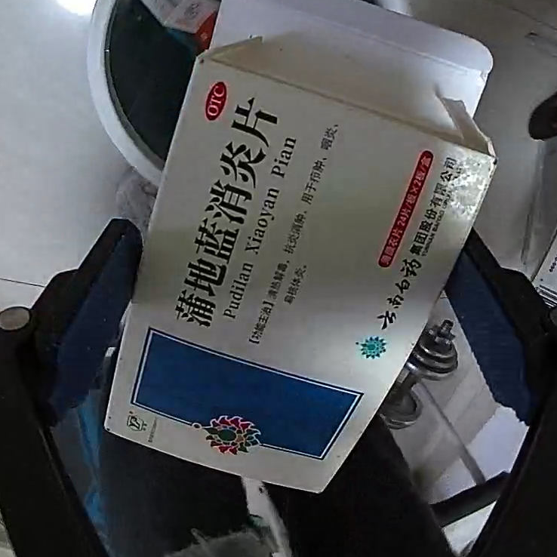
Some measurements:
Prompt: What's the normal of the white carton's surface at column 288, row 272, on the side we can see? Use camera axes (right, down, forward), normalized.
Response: x=-0.07, y=0.43, z=-0.90

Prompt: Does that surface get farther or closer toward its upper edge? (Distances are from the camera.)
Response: Closer

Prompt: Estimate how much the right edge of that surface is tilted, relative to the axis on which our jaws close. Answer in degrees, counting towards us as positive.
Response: 3

